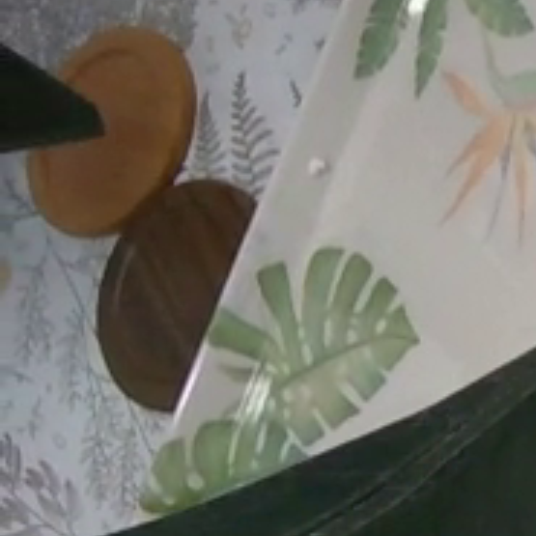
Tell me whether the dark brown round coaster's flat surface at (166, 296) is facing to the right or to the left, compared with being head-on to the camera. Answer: left
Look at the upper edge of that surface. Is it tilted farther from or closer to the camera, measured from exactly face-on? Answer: farther
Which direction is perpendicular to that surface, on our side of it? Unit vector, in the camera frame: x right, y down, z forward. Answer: [-0.75, -0.16, -0.64]
